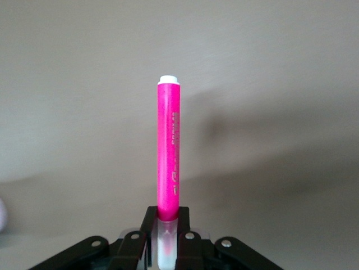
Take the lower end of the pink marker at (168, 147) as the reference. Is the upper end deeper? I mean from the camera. No.
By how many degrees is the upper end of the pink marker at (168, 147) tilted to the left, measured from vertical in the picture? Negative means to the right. 0
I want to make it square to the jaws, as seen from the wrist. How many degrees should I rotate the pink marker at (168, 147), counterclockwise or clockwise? Turn it 2 deg CCW.
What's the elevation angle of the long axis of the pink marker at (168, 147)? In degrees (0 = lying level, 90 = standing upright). 7 deg.
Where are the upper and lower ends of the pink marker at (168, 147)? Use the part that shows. (168, 75) and (168, 221)
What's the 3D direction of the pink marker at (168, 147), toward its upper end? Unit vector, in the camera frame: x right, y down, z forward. x=0.01, y=-0.99, z=-0.12
